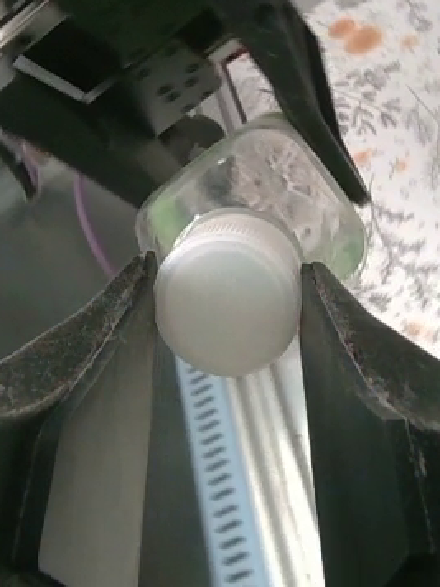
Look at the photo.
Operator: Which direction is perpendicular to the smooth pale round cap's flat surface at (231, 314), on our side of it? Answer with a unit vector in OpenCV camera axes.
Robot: [-0.05, 0.41, -0.91]
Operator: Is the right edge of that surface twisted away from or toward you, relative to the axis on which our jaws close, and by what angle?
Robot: Toward by 1 degree.
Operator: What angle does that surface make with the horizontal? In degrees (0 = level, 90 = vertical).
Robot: 59 degrees.
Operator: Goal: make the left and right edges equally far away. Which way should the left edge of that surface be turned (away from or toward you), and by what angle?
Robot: Turn it toward me by 2 degrees.
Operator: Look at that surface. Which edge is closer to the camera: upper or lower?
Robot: Upper.
